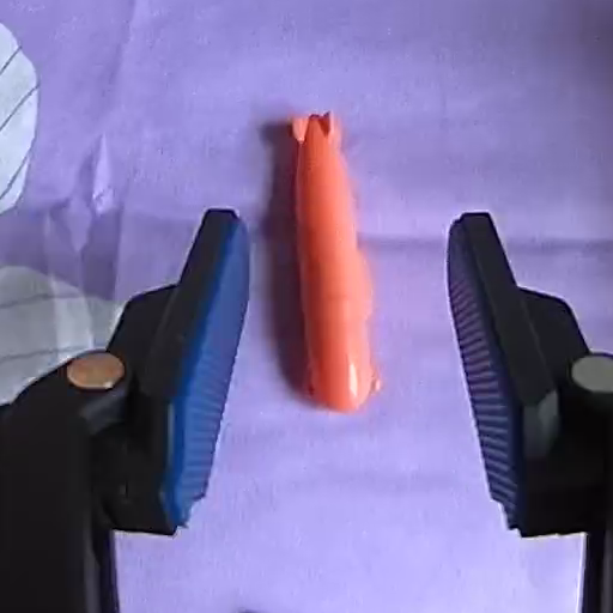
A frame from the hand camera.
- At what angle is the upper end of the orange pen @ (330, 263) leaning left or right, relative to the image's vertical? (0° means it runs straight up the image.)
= left by 6°
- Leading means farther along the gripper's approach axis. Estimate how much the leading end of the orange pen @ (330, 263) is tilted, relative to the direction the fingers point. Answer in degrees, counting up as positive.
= 44
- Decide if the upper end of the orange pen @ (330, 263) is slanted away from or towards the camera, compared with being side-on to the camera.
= away
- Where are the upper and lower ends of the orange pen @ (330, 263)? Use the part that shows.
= (315, 114) and (346, 411)
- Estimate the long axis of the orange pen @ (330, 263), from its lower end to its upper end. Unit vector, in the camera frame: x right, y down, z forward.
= [-0.09, -0.98, 0.18]
